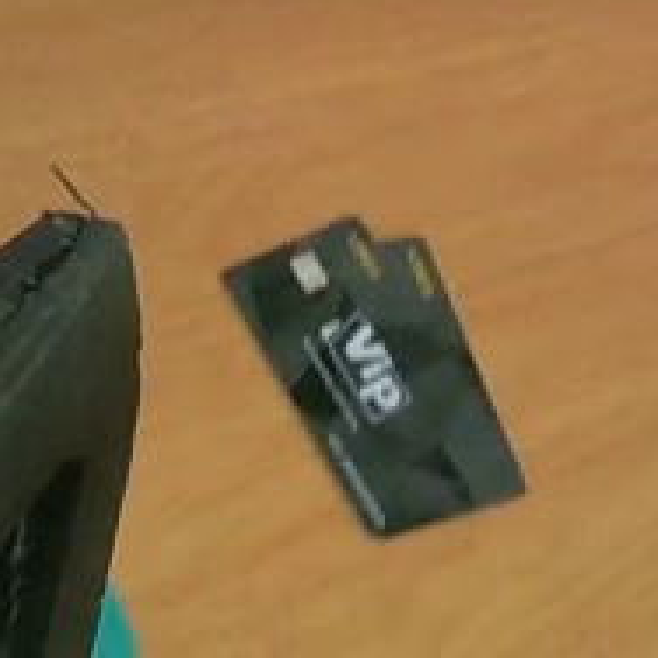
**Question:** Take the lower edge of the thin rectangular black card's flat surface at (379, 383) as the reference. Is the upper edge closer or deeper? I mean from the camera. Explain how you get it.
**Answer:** Normal (right, down, forward): [0.38, -0.45, -0.81]
Result: Deeper

